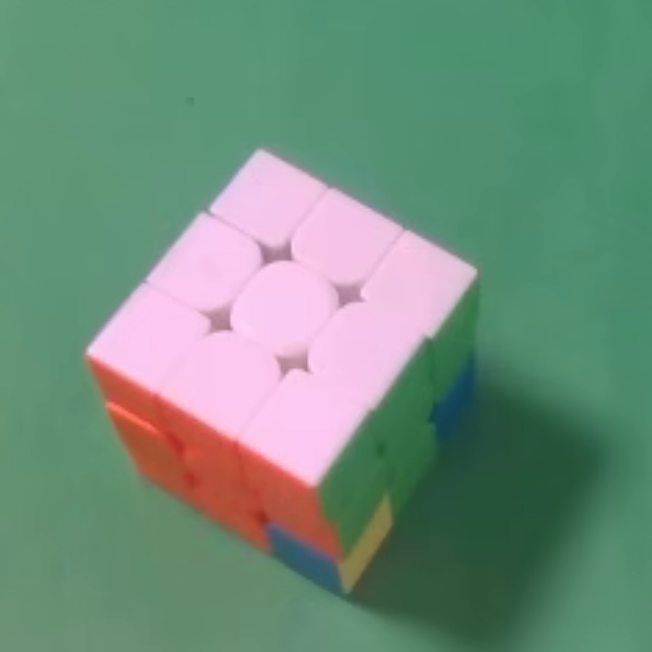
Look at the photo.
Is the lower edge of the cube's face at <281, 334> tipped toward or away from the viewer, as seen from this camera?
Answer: Toward
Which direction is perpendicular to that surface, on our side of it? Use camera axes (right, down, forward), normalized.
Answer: (-0.09, -0.50, -0.86)
